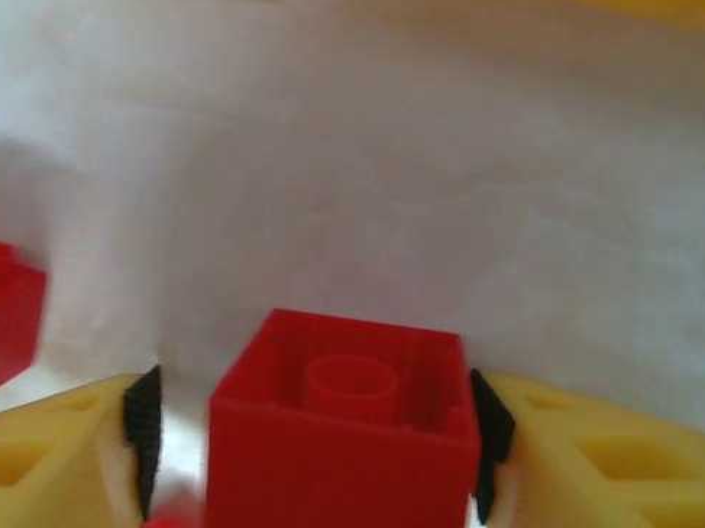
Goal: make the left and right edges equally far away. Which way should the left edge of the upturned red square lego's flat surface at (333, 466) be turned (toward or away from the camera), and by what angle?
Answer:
turn it 9 degrees toward the camera
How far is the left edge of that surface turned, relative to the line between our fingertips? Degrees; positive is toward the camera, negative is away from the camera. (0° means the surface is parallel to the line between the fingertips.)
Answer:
-10
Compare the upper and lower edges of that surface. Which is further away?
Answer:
lower
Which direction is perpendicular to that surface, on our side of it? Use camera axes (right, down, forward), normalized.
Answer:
x=-0.10, y=0.26, z=-0.96
